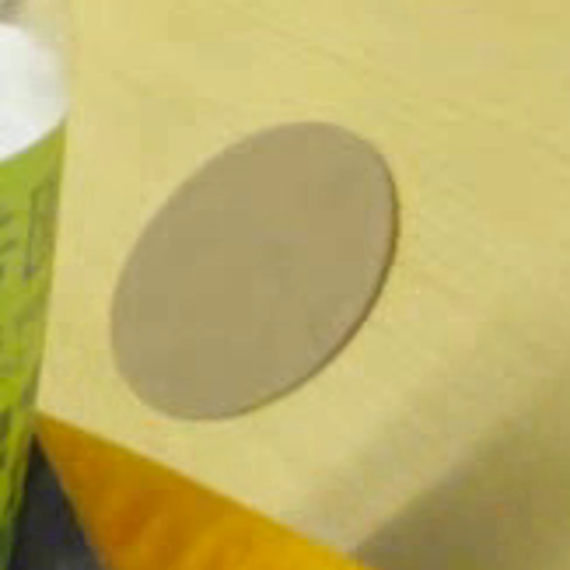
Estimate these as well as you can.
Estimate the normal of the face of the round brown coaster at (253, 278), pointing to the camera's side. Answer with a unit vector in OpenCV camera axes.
(-0.60, -0.40, -0.69)
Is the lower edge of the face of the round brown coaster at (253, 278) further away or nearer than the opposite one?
Nearer
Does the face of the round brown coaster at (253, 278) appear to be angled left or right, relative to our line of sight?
Left
